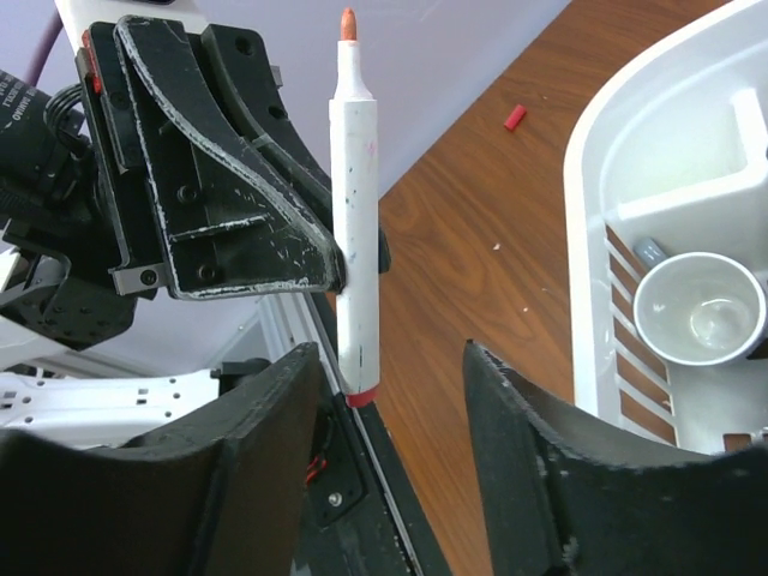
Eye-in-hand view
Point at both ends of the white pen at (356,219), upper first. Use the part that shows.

(348,8) and (364,407)

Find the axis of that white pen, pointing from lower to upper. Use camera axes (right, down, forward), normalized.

(-0.02, -0.95, -0.32)

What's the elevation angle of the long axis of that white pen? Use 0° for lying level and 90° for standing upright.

38 deg

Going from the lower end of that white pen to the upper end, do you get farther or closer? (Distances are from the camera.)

closer

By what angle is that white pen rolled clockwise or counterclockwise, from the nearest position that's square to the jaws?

counterclockwise by 1 deg

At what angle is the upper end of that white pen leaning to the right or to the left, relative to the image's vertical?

to the left by 2 deg

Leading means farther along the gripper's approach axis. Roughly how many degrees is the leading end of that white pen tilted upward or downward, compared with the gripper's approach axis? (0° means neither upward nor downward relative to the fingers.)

upward by 59 deg

